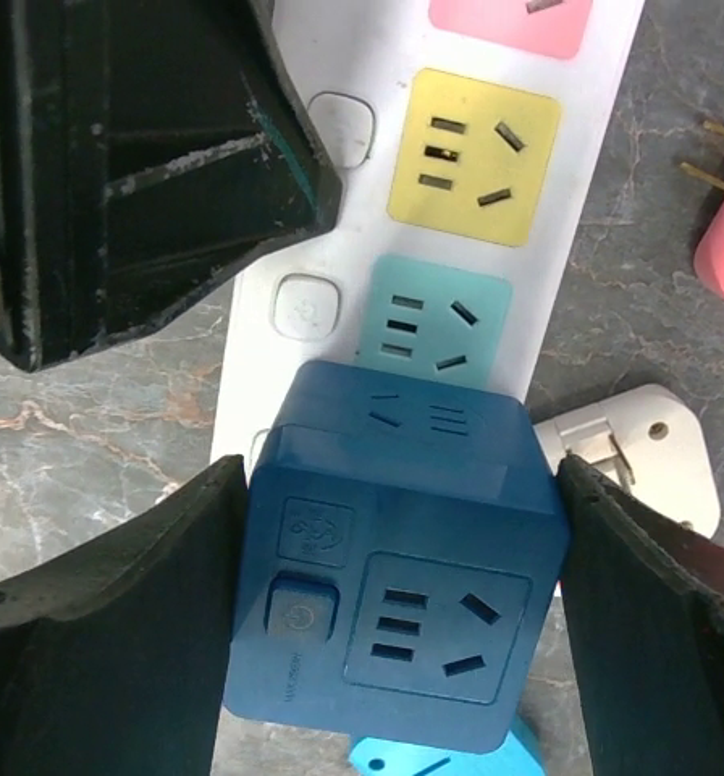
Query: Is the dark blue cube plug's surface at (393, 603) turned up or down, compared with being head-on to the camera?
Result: down
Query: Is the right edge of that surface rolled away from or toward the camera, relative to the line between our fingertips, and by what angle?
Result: 2 degrees away
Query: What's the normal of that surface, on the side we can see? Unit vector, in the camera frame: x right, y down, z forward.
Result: (-0.03, 0.26, -0.96)
